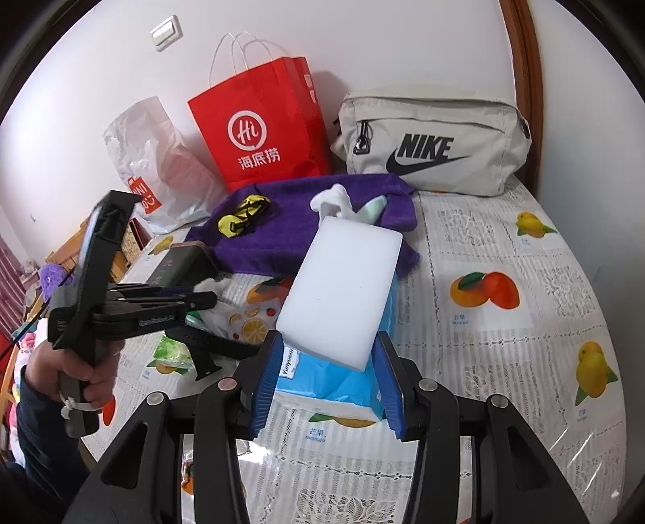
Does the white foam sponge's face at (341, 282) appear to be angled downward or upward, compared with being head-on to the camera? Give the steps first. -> Normal (right, down, forward): (-0.17, -0.60, -0.78)
Result: up
